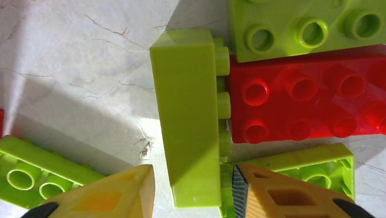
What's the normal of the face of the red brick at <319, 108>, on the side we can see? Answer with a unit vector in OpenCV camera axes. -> (-0.02, 0.39, -0.92)
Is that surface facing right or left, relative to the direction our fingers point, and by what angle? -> left by 1 degree
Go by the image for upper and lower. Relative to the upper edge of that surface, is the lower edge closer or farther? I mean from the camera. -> farther
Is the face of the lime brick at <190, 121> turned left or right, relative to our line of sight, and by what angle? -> left by 2 degrees
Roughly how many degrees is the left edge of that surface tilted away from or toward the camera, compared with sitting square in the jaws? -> away by 2 degrees
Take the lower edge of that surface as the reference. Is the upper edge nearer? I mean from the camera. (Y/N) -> Y
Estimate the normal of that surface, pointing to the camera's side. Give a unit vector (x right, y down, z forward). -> (-0.03, 0.46, -0.89)
